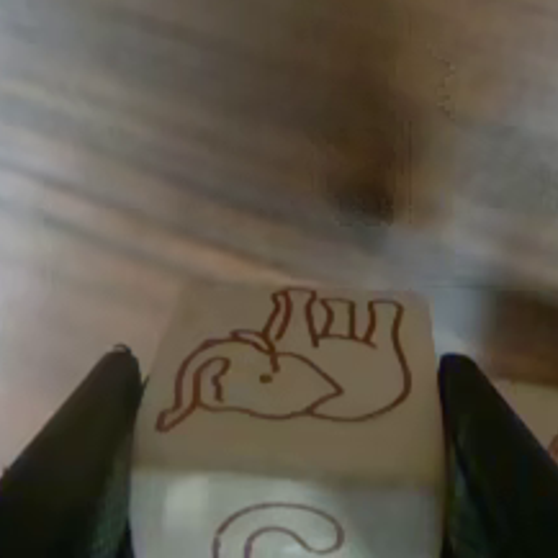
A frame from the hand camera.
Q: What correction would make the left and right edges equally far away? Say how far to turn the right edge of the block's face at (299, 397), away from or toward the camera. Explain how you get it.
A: Normal (right, down, forward): x=-0.01, y=-0.75, z=-0.66
Result: 0 degrees.
